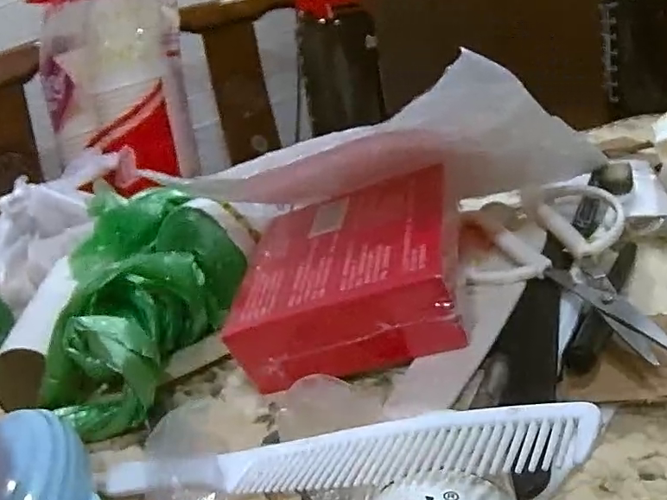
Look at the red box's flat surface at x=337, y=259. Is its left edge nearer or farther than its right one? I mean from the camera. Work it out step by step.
Normal (right, down, forward): (-0.40, -0.78, -0.48)
Result: farther
